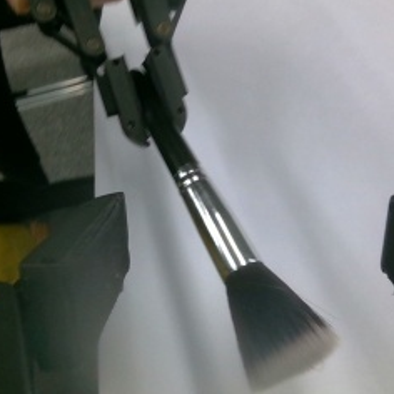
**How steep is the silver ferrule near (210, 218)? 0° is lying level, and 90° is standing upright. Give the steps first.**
Ends: upper (181, 167); lower (240, 270)
Axis, lower to upper (right, down, forward): x=-0.38, y=-0.67, z=0.64
Up: x=-0.16, y=-0.50, z=-0.85
Result: 8°.

